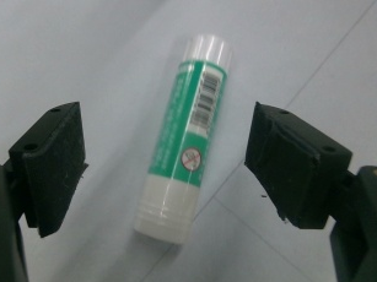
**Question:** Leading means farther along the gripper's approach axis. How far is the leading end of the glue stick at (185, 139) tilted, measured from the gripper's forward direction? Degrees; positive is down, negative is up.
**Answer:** -63

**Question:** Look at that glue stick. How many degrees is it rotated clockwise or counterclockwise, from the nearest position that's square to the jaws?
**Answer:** 17° clockwise

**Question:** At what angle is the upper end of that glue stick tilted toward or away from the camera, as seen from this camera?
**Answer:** 15° away

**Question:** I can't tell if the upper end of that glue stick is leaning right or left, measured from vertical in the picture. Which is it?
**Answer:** right

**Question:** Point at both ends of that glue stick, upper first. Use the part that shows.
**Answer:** (212, 35) and (159, 238)

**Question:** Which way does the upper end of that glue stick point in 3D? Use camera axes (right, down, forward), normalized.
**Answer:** [0.24, -0.95, 0.22]

